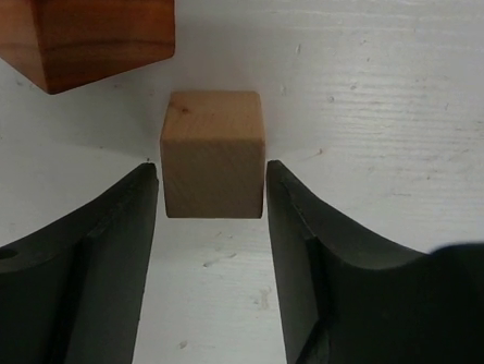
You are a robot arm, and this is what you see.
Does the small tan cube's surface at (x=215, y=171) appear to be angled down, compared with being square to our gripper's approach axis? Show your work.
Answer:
Normal (right, down, forward): (0.03, 0.56, -0.83)
Fingers: (-0.03, -0.86, 0.52)
Result: no
